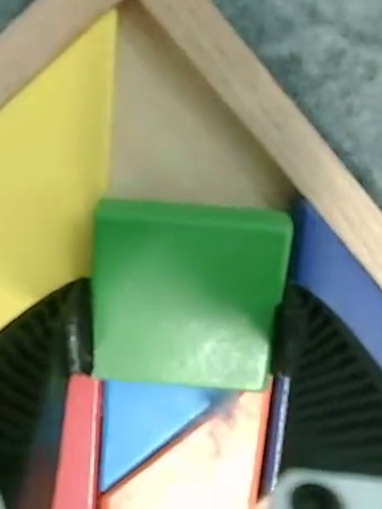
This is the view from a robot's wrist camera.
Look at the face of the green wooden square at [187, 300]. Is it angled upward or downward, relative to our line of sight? Downward
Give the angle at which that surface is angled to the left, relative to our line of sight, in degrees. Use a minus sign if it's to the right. 0
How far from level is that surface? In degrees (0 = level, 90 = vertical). 4 degrees
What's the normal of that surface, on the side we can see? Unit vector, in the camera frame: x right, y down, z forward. [0.00, 0.35, -0.94]
